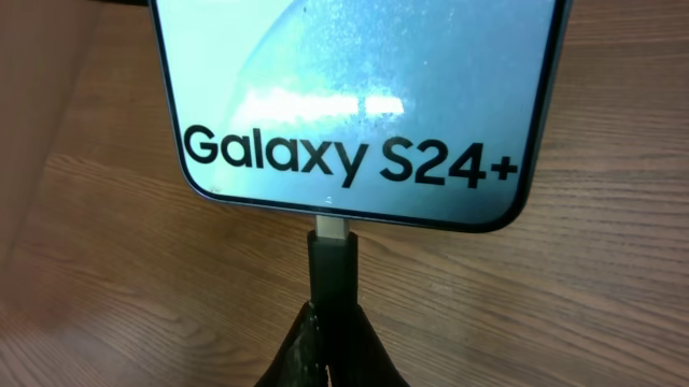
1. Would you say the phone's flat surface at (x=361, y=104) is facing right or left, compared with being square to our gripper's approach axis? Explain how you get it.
Normal (right, down, forward): x=-0.23, y=0.36, z=-0.90
Fingers: x=0.00, y=-0.42, z=0.91
Result: Left
